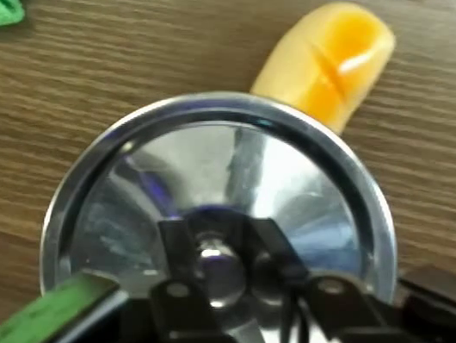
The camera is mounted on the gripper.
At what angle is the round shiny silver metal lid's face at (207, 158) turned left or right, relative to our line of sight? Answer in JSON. {"direction": "right", "degrees": 4}
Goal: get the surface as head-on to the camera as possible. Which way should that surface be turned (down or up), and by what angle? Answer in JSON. {"turn": "up", "degrees": 8}
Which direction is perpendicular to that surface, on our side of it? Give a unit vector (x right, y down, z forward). (0.10, 0.16, -0.98)
